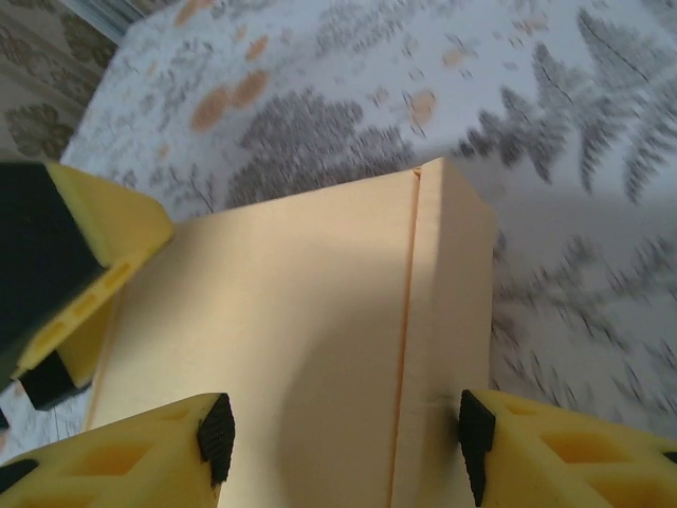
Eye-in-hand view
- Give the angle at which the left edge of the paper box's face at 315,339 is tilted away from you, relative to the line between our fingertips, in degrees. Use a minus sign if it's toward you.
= 33
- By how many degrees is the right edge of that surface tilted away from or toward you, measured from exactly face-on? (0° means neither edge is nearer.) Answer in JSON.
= {"direction": "toward", "degrees": 37}
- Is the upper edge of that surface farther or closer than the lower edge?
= Farther.
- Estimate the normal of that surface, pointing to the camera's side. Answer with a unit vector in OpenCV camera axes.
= x=-0.55, y=-0.29, z=-0.78
